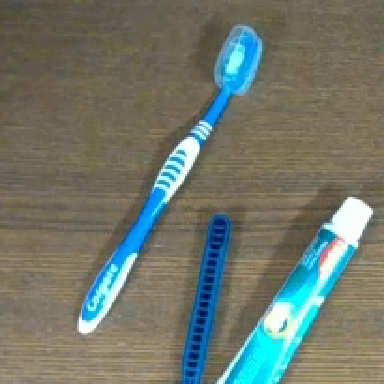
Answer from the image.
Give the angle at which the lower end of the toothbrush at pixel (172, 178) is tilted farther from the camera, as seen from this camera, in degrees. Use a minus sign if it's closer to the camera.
-7
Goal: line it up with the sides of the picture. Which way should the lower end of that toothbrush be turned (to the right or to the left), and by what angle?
turn it right by 31 deg
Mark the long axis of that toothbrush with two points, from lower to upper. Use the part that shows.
(78, 331) and (260, 34)
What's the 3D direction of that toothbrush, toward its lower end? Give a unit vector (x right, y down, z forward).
[-0.50, 0.86, -0.12]
